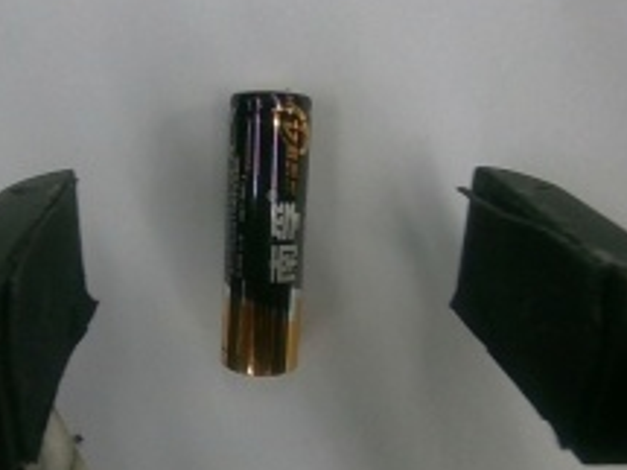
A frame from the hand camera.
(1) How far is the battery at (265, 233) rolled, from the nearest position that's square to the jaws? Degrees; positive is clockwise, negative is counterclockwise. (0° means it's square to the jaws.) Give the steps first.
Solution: Ends: upper (270, 92); lower (261, 374)
Axis, lower to upper (right, down, forward): x=0.04, y=-0.99, z=-0.14
Fingers: x=-0.13, y=-0.32, z=0.94
Result: 1
